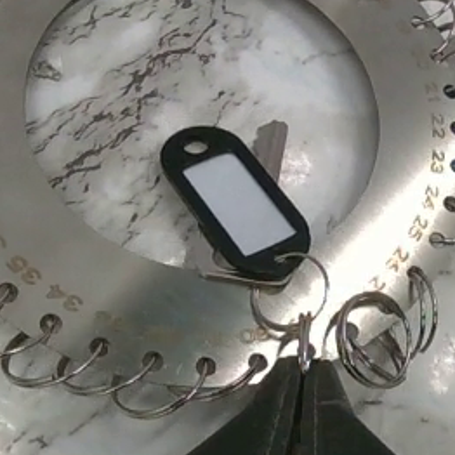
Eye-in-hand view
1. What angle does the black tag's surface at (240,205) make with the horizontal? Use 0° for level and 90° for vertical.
10°
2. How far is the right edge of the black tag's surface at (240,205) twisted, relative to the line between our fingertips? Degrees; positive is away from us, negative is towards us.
12
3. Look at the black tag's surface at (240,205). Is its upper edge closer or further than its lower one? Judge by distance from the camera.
Further
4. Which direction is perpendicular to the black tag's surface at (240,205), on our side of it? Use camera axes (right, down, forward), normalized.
x=0.05, y=-0.42, z=-0.90
